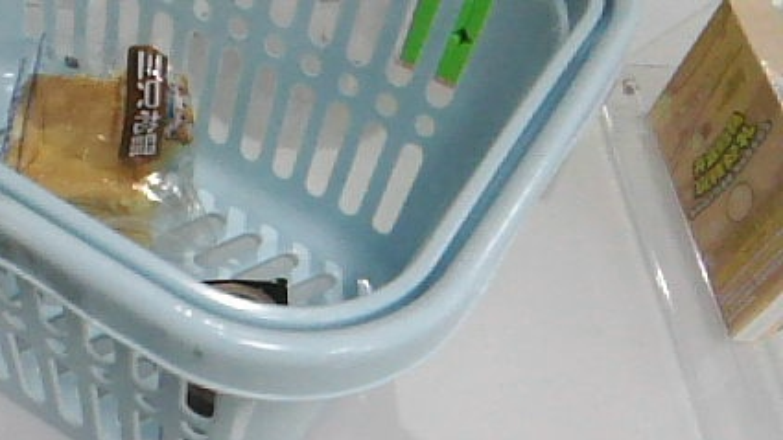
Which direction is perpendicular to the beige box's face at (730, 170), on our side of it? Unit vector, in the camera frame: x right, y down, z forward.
[-0.95, -0.06, -0.30]
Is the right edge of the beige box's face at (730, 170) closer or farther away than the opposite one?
closer
